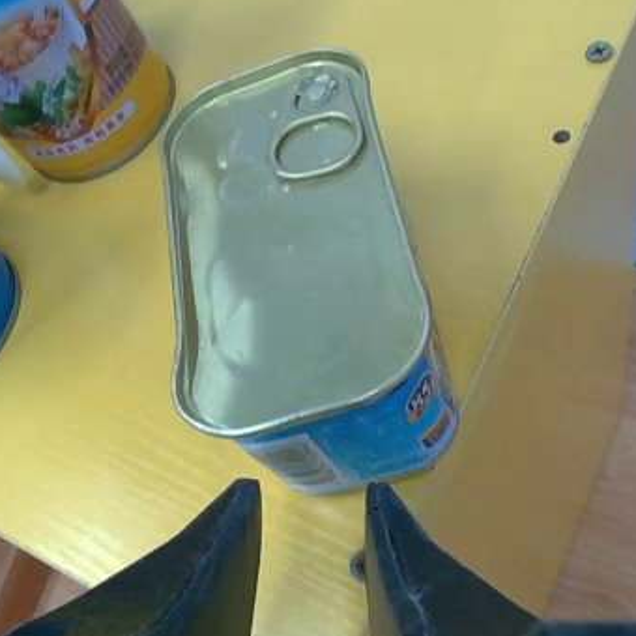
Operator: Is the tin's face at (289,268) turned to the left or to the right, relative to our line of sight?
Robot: to the left
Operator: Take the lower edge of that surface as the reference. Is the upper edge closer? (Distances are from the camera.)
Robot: no
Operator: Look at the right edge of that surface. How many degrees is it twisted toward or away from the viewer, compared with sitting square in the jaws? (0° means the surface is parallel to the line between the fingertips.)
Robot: 18 degrees toward the viewer
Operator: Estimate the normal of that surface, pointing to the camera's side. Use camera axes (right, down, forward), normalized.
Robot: [-0.34, -0.50, -0.80]
